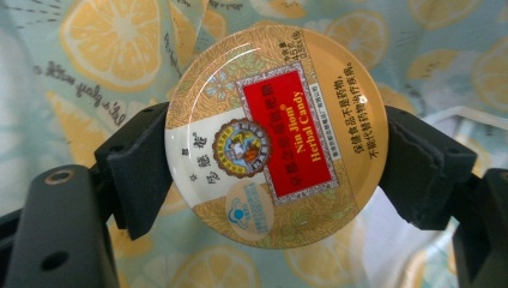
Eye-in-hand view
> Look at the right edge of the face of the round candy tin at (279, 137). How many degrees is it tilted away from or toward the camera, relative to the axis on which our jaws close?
0°
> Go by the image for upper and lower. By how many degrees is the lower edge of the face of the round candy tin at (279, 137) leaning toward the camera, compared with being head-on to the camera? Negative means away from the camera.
0
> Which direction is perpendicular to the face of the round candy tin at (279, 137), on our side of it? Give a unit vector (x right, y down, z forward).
x=0.01, y=0.02, z=-1.00
